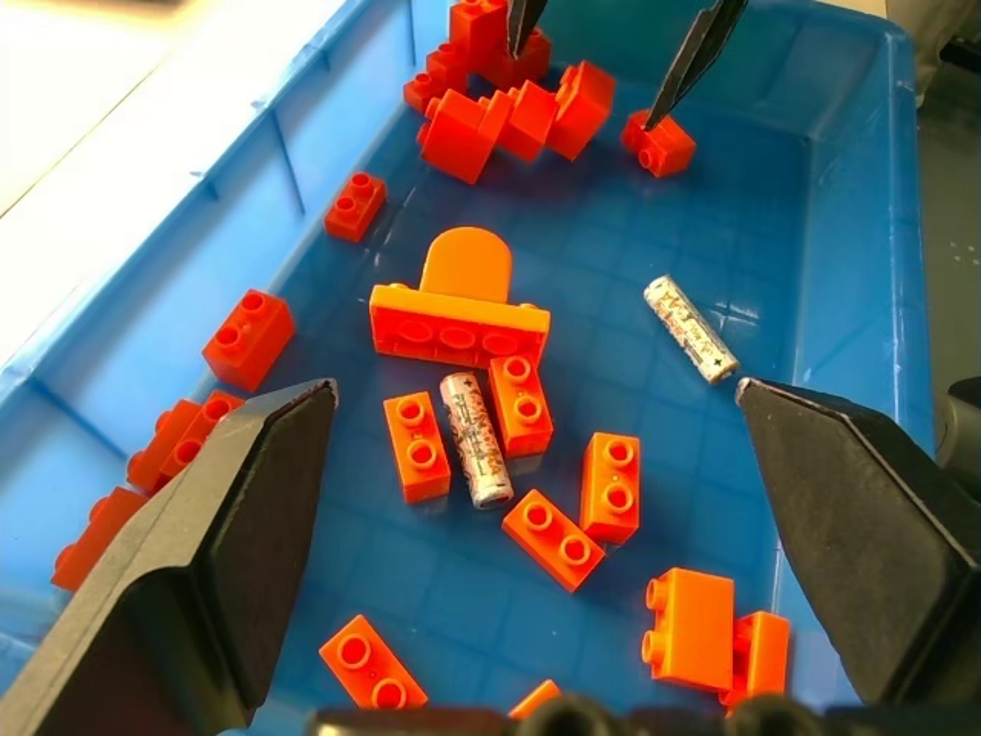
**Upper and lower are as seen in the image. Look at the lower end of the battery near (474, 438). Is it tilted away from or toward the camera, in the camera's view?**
toward

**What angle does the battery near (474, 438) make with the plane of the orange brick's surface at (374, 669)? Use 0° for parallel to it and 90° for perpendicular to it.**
1 degree

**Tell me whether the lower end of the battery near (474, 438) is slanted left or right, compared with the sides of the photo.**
right

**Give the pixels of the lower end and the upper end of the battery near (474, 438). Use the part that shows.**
(496, 504) and (453, 374)

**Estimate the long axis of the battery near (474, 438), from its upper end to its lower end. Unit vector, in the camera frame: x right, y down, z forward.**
x=0.30, y=0.83, z=-0.47

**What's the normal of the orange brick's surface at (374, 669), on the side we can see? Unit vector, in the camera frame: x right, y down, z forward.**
x=0.15, y=-0.52, z=-0.84

